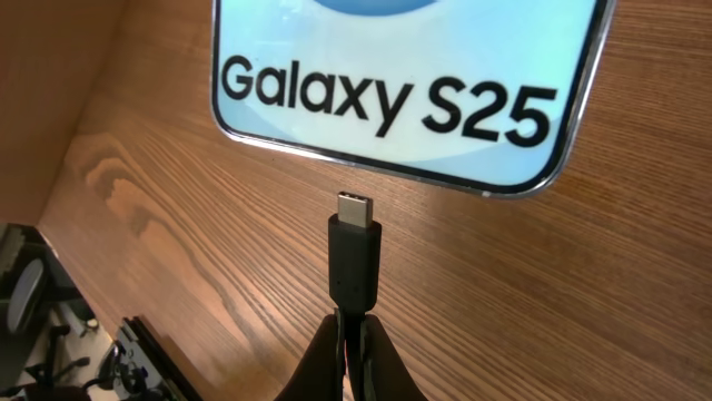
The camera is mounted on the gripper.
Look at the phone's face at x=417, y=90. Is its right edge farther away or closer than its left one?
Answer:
Closer
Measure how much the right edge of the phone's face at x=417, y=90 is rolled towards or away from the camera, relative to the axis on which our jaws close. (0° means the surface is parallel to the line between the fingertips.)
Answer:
Towards the camera by 24°
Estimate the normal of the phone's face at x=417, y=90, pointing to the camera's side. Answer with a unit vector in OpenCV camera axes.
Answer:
x=-0.41, y=0.14, z=-0.90
